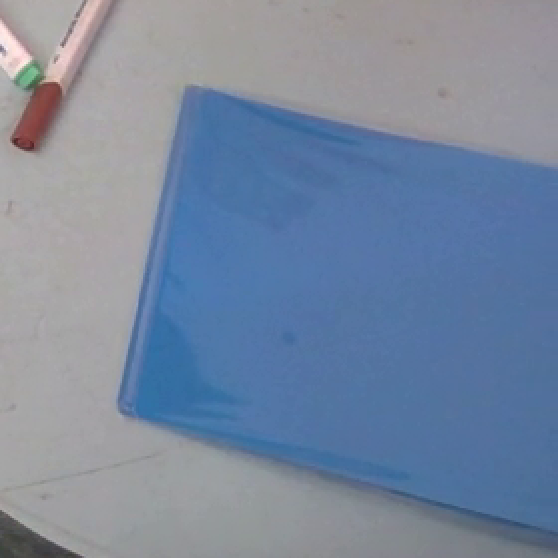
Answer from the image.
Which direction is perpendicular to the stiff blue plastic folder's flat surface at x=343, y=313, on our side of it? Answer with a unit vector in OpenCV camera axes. x=0.50, y=-0.32, z=-0.81
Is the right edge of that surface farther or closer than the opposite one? farther
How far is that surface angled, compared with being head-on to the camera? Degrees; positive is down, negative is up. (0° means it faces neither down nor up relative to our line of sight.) -20
